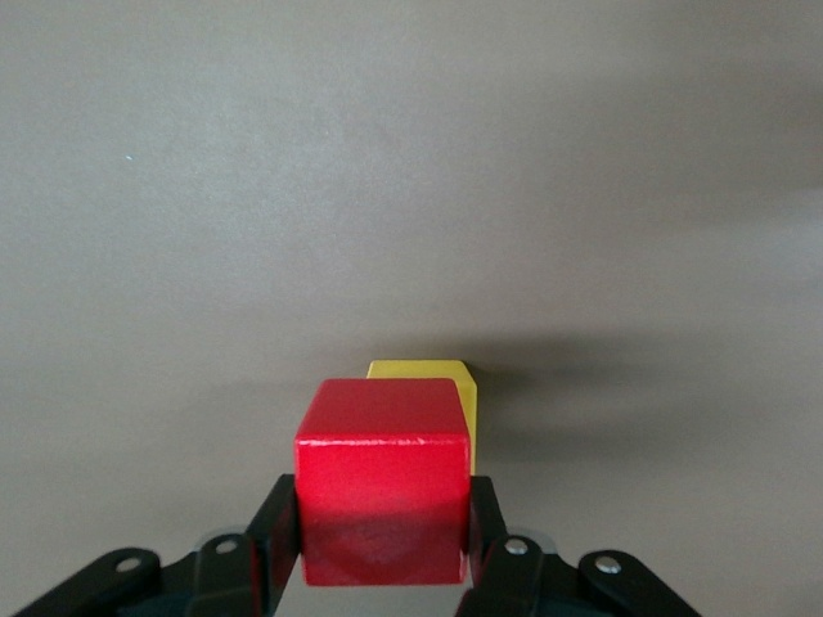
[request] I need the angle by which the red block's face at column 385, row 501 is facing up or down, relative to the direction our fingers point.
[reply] Down by 3°
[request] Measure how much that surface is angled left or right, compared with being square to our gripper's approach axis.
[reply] Right by 2°
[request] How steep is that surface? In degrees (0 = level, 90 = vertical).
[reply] 1°
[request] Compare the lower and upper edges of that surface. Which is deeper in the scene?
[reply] The lower edge
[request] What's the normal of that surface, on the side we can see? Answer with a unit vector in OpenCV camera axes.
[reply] [0.02, 0.13, -0.99]
